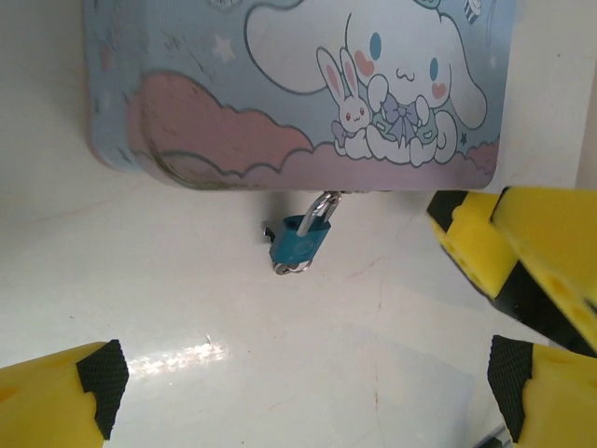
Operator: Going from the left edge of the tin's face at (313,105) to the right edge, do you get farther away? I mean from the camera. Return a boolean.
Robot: true
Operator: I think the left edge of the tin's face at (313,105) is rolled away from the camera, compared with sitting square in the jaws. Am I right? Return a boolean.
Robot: false
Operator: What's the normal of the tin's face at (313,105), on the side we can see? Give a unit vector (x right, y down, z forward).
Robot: x=0.62, y=0.11, z=-0.77
